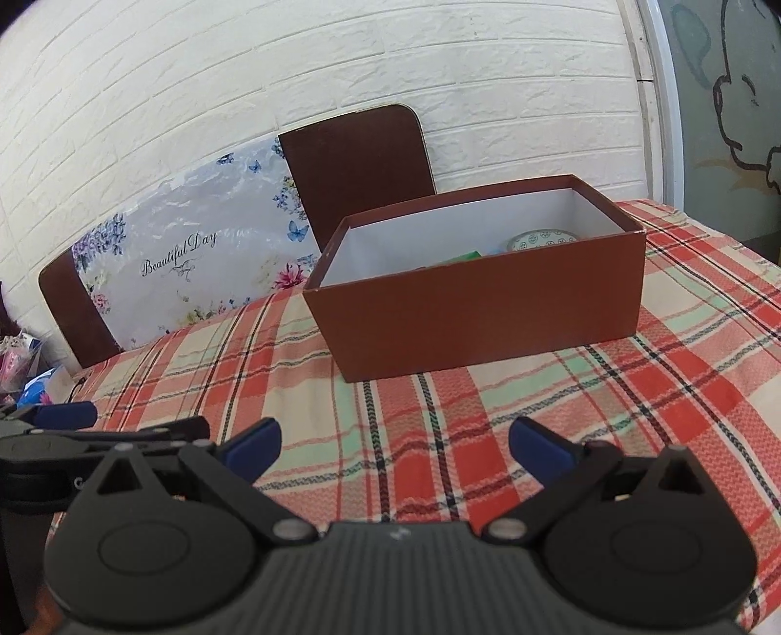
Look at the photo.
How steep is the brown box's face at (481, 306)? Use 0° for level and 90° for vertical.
86 deg
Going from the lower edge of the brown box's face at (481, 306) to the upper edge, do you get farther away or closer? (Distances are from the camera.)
closer
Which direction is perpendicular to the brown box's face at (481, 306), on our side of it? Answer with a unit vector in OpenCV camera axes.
x=-0.07, y=0.61, z=-0.79
